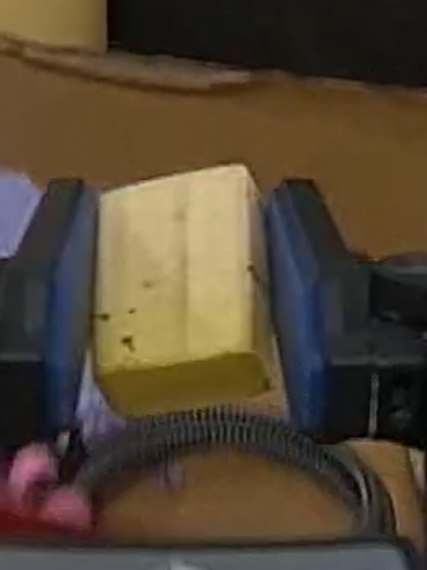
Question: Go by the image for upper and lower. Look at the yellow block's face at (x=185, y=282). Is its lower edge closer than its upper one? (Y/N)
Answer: Y

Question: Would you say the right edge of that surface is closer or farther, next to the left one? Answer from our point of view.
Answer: Closer

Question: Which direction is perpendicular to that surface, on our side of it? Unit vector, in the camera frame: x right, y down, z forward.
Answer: [-0.22, -0.52, -0.83]

